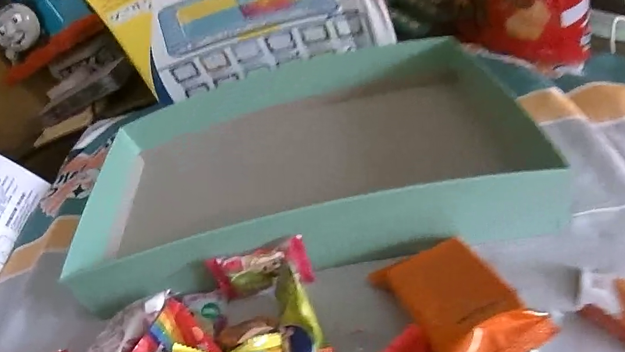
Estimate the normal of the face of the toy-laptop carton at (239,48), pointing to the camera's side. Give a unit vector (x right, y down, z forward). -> x=0.03, y=0.66, z=-0.75
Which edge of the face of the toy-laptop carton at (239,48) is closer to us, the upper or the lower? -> the upper edge
